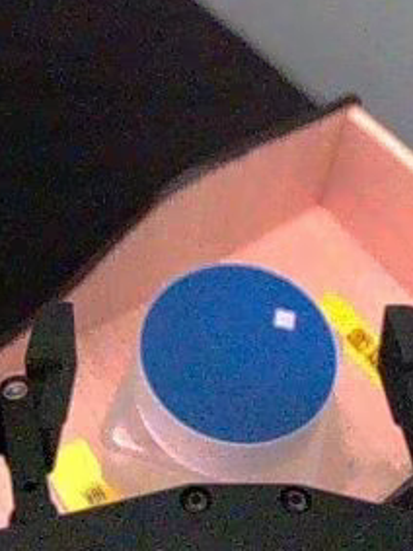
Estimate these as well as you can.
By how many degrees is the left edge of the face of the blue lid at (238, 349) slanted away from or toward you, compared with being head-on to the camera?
7° toward

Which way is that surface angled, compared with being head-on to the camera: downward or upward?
up

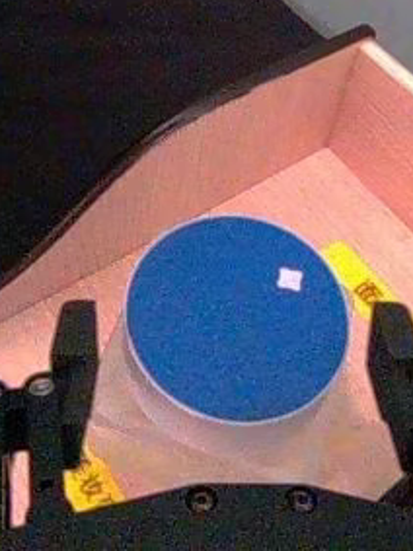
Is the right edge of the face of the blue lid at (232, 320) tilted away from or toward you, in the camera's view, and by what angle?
6° away

